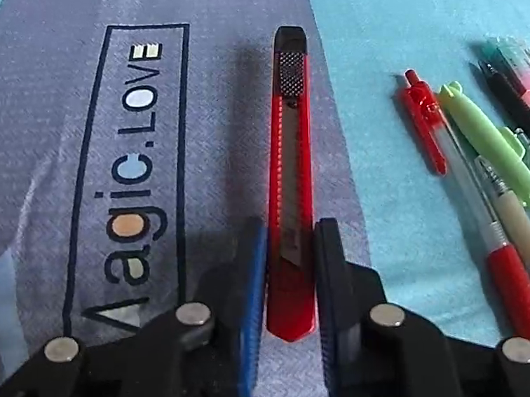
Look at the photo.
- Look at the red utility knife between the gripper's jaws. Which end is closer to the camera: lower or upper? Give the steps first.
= Ends: upper (291, 26); lower (290, 341)
Axis, lower to upper (right, down, forward): x=0.04, y=-0.84, z=0.54
Result: lower
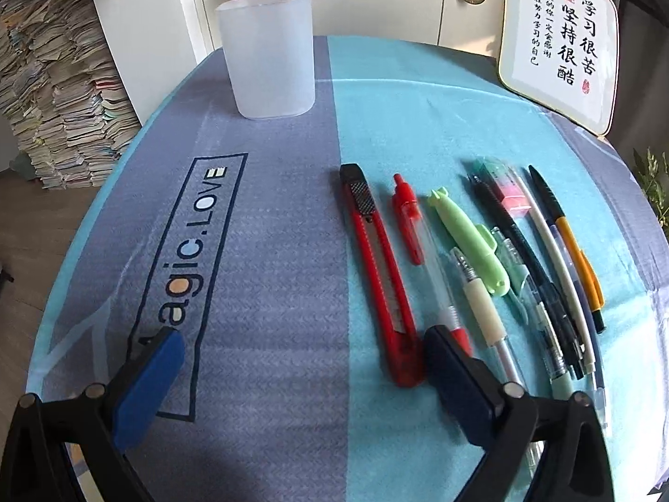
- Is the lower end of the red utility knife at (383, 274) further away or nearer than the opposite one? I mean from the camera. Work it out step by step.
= Ends: lower (409, 387); upper (349, 162)
Axis, upper to lower (right, down, forward): x=0.17, y=0.85, z=-0.51
Result: nearer
